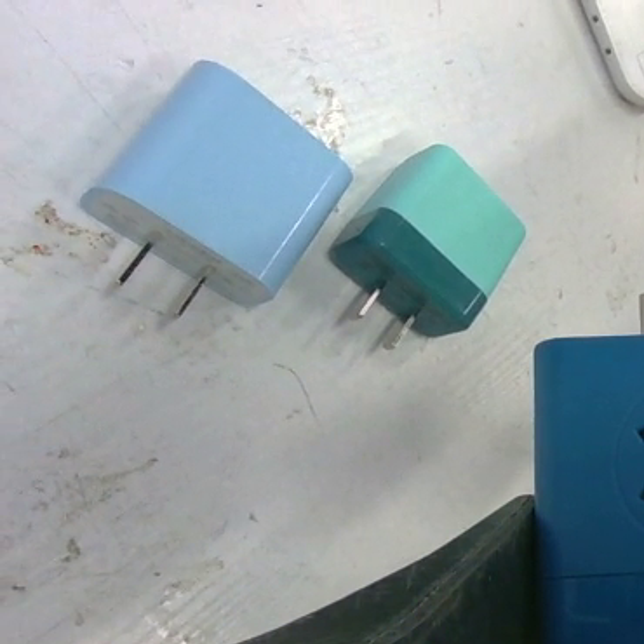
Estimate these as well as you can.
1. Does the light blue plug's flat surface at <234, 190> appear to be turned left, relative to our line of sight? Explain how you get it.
Normal (right, down, forward): x=0.37, y=-0.14, z=-0.92
Result: no
